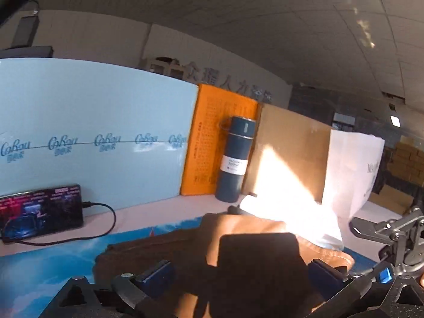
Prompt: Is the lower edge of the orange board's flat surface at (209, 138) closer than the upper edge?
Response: No.

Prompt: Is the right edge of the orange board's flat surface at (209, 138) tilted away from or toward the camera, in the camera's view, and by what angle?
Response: Away by 35 degrees.

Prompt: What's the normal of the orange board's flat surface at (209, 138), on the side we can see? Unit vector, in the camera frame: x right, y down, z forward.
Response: (0.57, 0.21, -0.79)

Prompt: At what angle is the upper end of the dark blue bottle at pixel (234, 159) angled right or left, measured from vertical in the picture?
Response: Right by 14 degrees.

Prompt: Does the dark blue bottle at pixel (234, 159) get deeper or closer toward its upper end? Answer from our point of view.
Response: Closer.

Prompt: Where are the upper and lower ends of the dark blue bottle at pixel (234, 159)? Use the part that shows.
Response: (245, 117) and (224, 201)

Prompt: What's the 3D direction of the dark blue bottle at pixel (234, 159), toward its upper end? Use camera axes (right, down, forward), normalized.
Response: (0.20, -0.96, -0.21)

